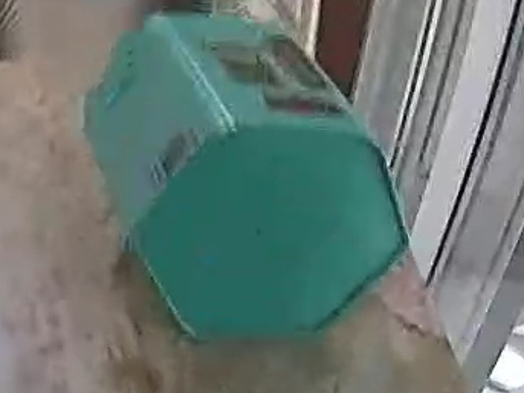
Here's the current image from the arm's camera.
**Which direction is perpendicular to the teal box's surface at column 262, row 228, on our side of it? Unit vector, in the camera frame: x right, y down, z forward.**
[0.32, 0.57, -0.75]

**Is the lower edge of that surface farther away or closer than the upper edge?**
farther away

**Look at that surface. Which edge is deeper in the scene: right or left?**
the right edge

